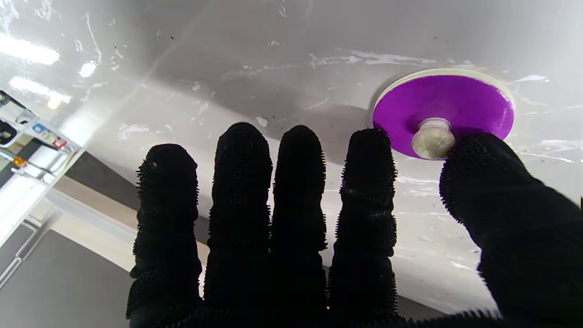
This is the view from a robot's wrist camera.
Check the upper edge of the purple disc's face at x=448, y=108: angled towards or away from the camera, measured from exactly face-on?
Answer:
Towards.
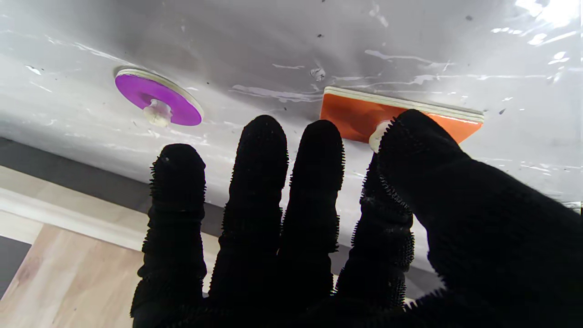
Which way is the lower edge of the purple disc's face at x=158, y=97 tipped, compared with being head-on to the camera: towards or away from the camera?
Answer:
Away.
